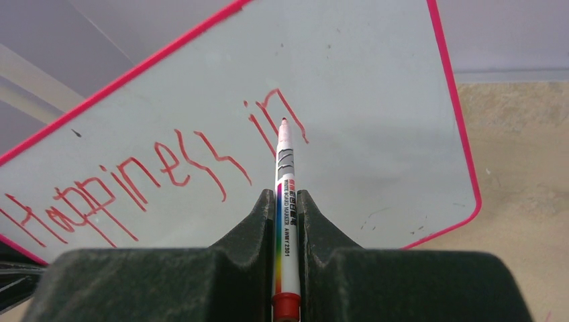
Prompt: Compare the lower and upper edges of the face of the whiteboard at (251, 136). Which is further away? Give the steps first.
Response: Normal (right, down, forward): (0.02, 0.50, -0.87)
Result: lower

